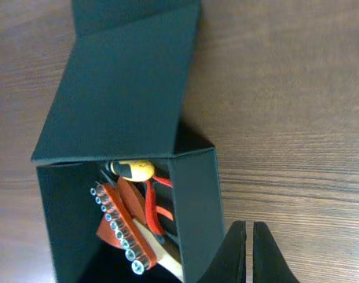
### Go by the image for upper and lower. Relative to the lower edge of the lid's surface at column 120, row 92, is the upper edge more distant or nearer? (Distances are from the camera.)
More distant.

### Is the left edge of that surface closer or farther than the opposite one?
Farther.

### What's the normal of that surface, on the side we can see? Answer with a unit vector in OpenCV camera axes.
x=-0.56, y=-0.37, z=-0.74

